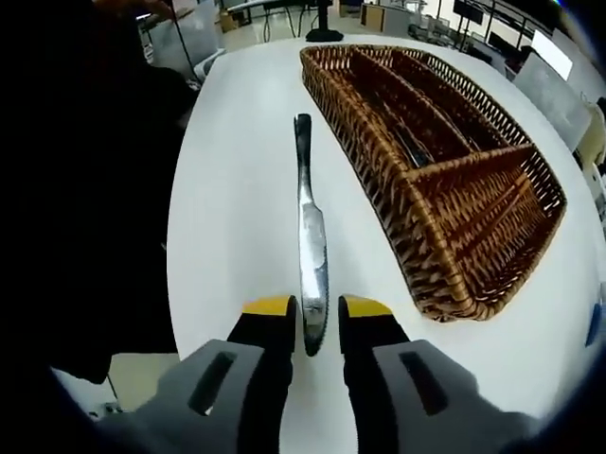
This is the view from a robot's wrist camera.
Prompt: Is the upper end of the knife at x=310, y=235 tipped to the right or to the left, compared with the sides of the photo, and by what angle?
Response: 4° left

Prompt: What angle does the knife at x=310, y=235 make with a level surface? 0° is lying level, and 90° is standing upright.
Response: 2°

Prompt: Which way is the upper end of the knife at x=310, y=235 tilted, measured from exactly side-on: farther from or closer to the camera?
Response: farther

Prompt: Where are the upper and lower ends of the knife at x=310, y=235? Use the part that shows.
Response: x=301, y=113 and x=319, y=355

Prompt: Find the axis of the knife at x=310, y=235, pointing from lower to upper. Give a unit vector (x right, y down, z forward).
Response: (-0.05, -0.90, 0.44)

